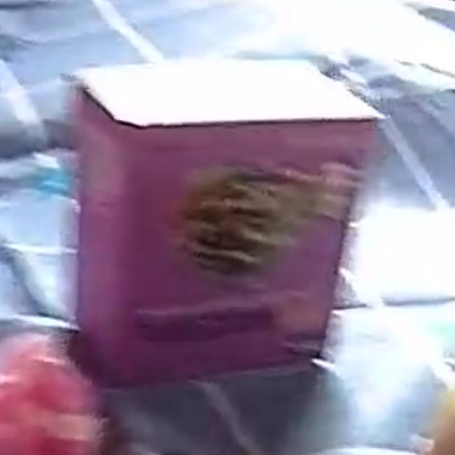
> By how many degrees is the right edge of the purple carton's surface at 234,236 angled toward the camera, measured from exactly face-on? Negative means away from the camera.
-27
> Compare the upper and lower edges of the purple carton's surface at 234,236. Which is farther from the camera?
the lower edge
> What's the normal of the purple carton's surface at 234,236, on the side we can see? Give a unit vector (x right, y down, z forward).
x=0.41, y=0.44, z=-0.80
